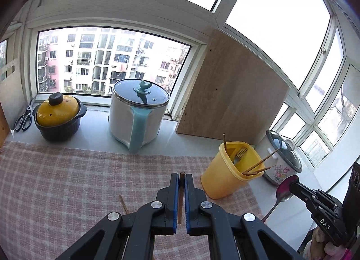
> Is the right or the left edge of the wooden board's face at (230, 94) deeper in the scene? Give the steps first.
Normal (right, down, forward): x=0.27, y=0.53, z=-0.80
Result: the right edge
